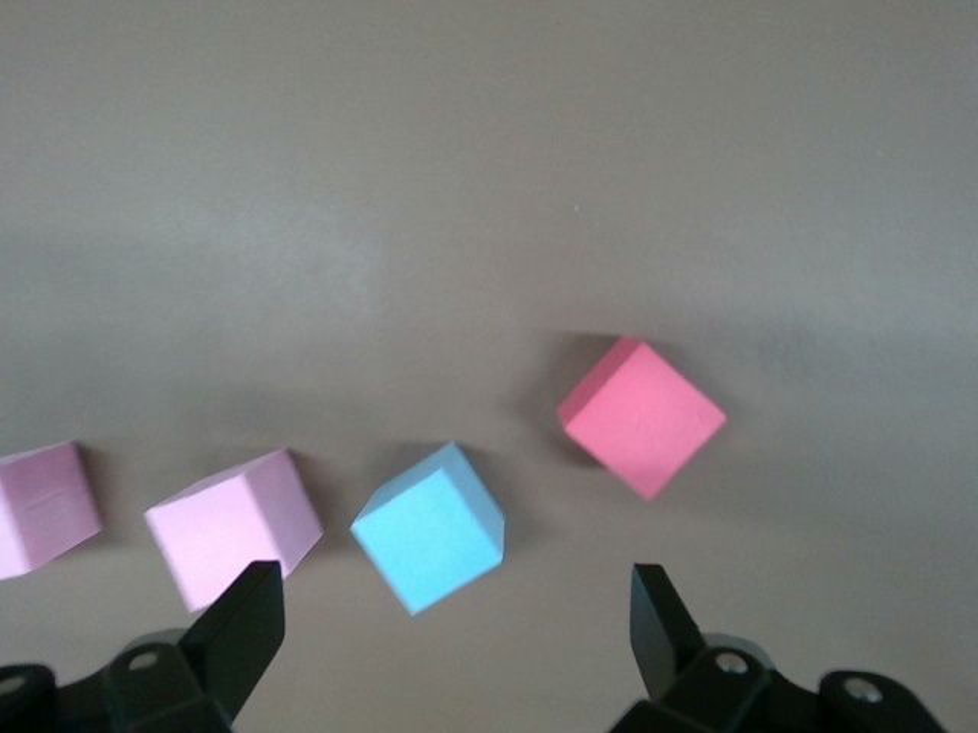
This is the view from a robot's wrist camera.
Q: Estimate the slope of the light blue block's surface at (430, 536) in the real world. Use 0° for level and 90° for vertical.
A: 1 degree
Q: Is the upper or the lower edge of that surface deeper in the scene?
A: lower
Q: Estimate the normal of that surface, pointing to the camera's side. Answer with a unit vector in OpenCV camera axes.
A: [-0.04, 0.10, -0.99]
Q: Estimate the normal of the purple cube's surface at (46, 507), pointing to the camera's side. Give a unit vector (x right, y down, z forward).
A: [0.97, -0.22, -0.08]
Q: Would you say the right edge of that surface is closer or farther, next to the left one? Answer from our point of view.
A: farther
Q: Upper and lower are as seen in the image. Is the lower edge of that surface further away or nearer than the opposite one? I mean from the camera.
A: nearer
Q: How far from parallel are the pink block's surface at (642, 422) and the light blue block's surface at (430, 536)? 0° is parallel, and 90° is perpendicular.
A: 1 degree
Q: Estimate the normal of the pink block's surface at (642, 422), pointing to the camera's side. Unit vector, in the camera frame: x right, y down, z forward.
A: [-0.05, 0.12, -0.99]
